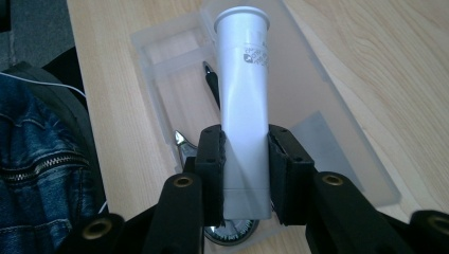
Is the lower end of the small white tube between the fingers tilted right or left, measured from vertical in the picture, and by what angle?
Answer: right by 2°
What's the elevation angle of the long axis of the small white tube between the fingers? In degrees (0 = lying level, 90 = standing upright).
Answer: 9°
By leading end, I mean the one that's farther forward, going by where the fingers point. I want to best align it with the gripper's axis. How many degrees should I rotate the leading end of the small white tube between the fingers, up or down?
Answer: turn it down by 65°
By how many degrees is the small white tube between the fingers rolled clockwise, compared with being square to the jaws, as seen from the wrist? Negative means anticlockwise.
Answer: -2
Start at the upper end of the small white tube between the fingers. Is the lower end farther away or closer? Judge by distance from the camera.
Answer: closer
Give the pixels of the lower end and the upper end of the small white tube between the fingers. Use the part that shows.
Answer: (248,218) and (240,6)
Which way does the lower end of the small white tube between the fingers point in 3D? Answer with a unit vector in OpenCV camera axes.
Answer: [0.03, 0.99, -0.12]
